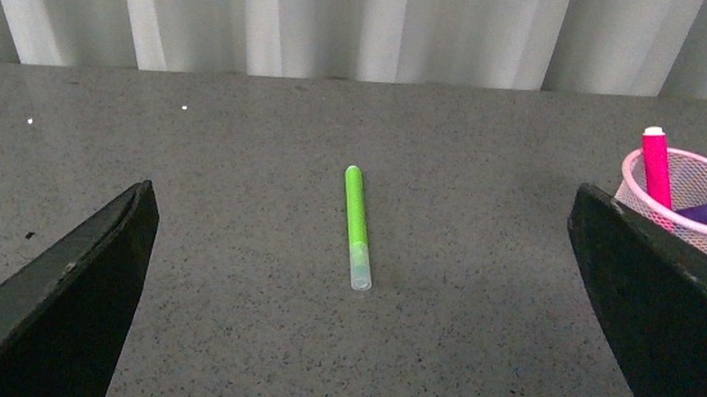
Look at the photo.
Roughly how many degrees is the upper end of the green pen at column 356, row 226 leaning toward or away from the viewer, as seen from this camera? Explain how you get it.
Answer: Ends: upper column 353, row 166; lower column 360, row 290
Axis, lower to upper (right, down, forward): x=-0.03, y=-0.69, z=0.72
Result: 44° away
